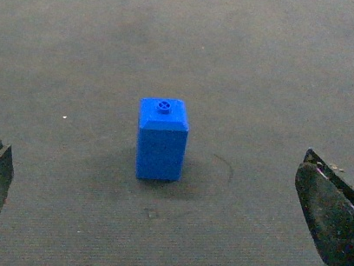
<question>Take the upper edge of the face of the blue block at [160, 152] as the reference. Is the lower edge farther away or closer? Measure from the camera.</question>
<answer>Farther away.</answer>
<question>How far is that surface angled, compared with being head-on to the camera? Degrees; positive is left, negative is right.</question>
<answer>-3</answer>
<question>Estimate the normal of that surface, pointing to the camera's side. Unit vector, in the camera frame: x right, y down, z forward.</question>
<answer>[0.08, 0.67, -0.74]</answer>
